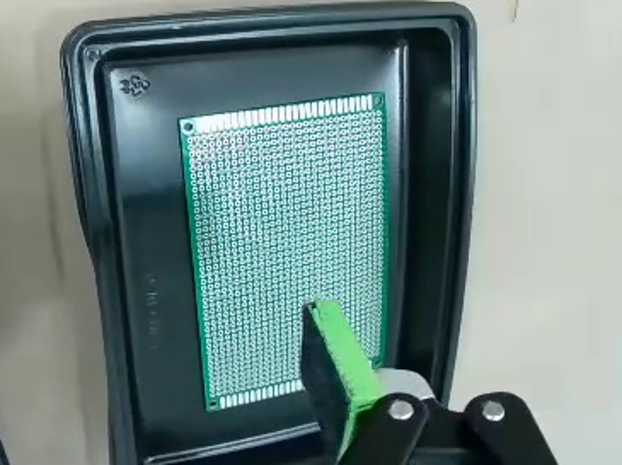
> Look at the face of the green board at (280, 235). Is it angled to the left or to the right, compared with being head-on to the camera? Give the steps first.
Normal (right, down, forward): [0.40, 0.31, -0.86]
Result: Right
